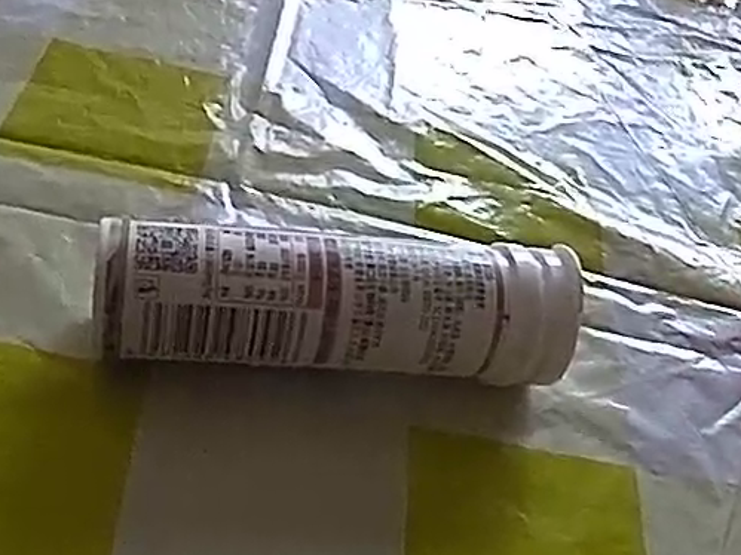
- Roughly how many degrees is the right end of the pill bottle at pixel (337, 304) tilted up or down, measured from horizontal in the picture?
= Down by 4 deg
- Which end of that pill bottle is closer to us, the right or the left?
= Left
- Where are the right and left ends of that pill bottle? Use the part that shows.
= (579, 322) and (96, 290)
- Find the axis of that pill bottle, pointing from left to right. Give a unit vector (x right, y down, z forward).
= (0.96, 0.08, 0.26)
